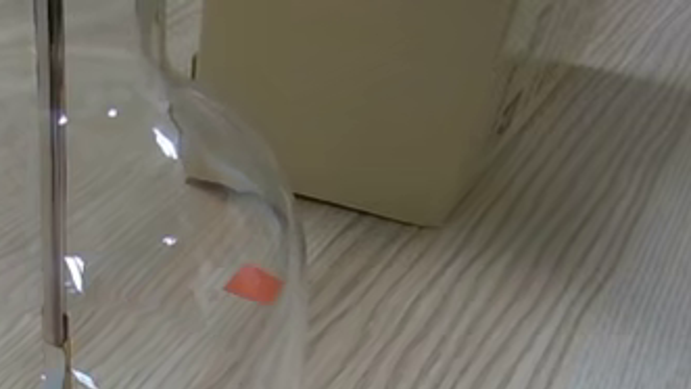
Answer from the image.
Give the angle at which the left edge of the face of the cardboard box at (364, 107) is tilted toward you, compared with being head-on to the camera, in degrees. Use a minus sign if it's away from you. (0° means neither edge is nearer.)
-20
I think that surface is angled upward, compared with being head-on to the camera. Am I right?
Nope
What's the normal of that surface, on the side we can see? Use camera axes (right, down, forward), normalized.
(-0.35, 0.36, -0.87)
